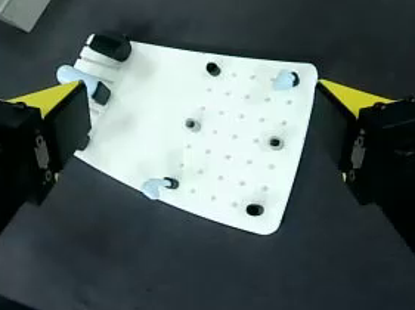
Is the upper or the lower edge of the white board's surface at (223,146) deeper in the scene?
the upper edge
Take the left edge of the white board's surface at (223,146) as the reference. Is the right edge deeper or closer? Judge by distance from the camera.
closer
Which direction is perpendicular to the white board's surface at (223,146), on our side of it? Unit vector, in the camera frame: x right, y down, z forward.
(-0.38, -0.18, -0.91)
